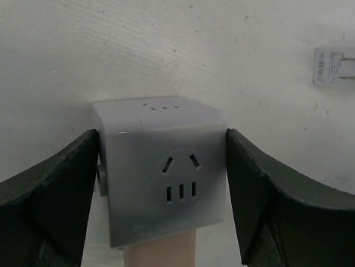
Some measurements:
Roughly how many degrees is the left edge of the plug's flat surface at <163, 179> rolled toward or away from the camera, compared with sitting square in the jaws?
21 degrees toward
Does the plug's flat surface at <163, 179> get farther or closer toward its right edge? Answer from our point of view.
Farther
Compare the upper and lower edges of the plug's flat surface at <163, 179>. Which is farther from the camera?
Lower
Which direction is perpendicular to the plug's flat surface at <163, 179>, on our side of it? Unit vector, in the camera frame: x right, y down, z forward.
x=0.36, y=0.24, z=-0.90
